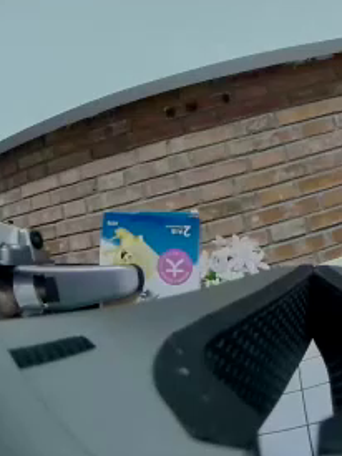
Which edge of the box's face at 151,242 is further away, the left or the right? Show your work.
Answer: Normal (right, down, forward): x=-0.21, y=-0.12, z=-0.97
Result: Left.
